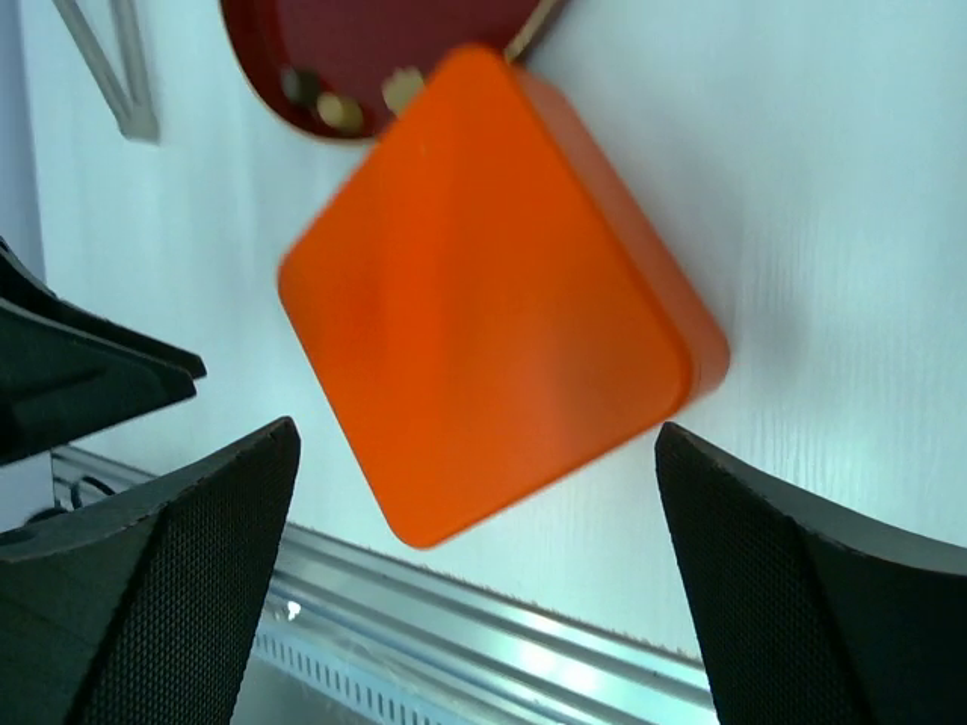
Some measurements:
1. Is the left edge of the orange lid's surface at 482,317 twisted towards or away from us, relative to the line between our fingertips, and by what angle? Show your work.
Normal (right, down, forward): x=-0.55, y=0.10, z=-0.83
Line between the fingertips: x=1.00, y=0.01, z=0.00
Result: away by 33 degrees
